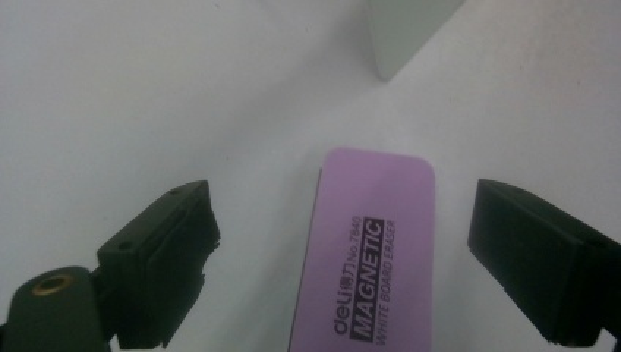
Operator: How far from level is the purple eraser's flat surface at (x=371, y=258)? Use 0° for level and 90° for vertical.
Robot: 4°
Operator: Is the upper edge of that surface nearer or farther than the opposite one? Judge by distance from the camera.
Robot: Farther
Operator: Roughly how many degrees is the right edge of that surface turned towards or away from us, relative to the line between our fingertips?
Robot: Towards by 2°
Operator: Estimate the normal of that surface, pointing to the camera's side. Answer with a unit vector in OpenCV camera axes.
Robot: (-0.04, -0.44, -0.90)
